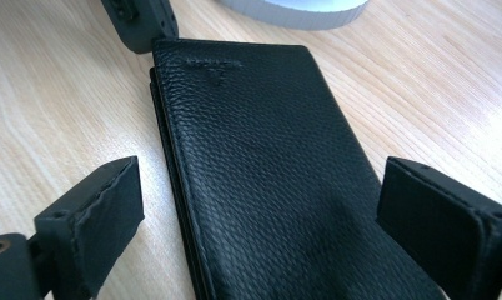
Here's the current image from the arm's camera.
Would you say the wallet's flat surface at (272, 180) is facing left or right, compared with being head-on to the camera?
Right.
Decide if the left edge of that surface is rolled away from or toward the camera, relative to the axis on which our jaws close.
Toward.
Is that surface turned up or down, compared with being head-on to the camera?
Up.
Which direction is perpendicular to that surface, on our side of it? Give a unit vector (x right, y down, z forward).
(0.29, -0.46, -0.84)
